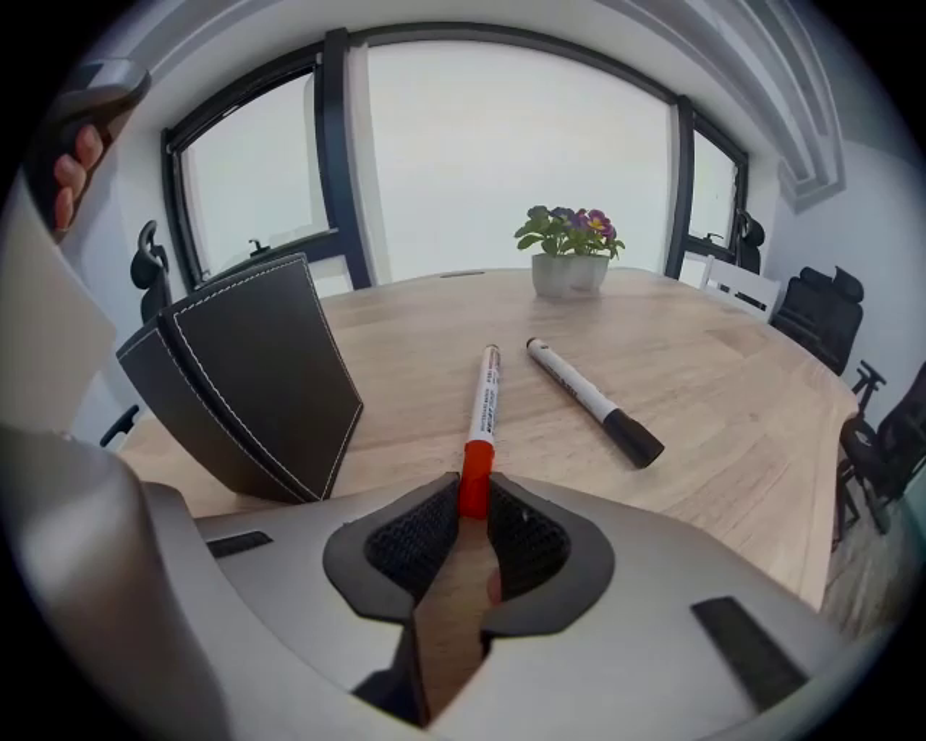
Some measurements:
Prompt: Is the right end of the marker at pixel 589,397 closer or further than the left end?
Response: Closer

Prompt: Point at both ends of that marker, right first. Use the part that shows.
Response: 653,460 and 528,341

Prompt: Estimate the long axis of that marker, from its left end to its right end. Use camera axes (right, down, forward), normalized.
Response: x=0.30, y=0.55, z=-0.78

